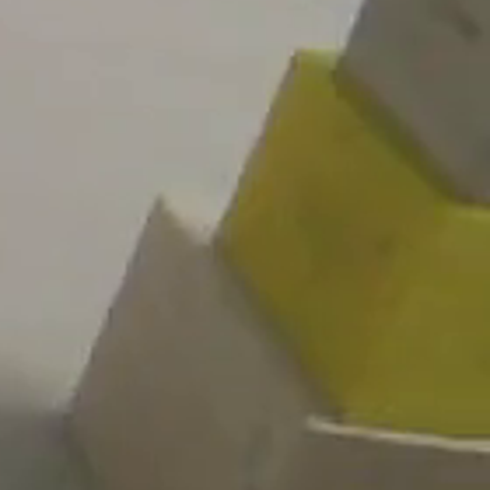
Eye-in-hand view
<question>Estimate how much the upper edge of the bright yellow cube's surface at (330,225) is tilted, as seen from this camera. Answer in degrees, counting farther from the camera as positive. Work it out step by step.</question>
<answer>Normal (right, down, forward): (-0.85, -0.06, -0.52)
Result: 6</answer>
